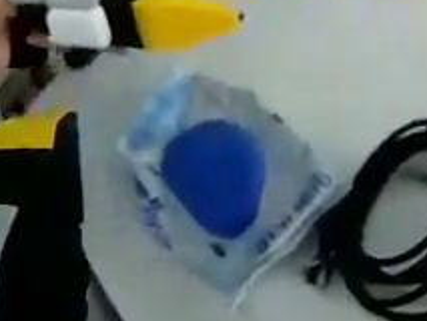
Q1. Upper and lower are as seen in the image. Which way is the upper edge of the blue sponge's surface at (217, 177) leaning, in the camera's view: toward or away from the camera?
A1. Away.

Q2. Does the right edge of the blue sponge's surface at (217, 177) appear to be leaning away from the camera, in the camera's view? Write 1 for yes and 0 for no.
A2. 0

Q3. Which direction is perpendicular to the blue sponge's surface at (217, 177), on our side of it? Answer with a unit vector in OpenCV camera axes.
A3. (-0.63, -0.37, -0.68)

